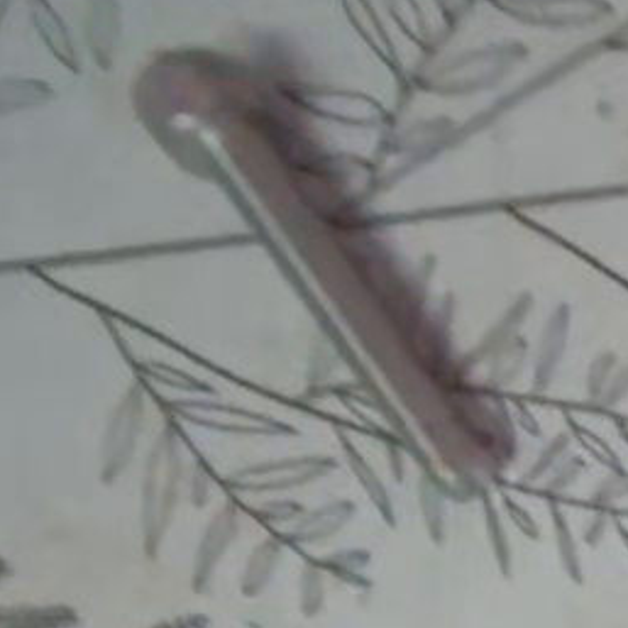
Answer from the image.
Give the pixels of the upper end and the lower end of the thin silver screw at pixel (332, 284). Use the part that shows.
(164, 54) and (477, 484)

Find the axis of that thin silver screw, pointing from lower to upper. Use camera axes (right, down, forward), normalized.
[-0.46, -0.76, 0.47]

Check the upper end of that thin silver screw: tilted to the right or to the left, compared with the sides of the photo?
Left.

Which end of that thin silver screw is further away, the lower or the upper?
Upper.

